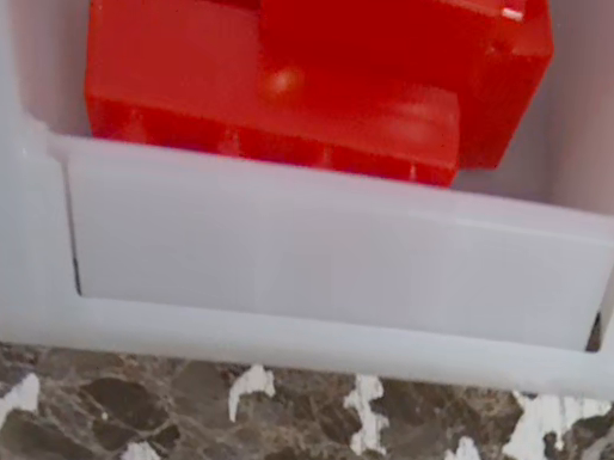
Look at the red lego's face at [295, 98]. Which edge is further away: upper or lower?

Upper.

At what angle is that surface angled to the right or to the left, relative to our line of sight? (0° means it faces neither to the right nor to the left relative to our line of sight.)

Right by 7°.

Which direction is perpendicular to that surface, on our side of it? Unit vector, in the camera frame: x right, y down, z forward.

(0.11, -0.44, -0.89)

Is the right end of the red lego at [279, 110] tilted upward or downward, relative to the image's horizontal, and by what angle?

Down by 8°.

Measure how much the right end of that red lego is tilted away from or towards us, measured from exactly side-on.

Away by 2°.

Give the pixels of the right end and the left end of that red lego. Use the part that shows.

[461, 136] and [84, 83]

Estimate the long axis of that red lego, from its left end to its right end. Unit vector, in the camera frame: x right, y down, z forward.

(1.00, 0.07, 0.07)

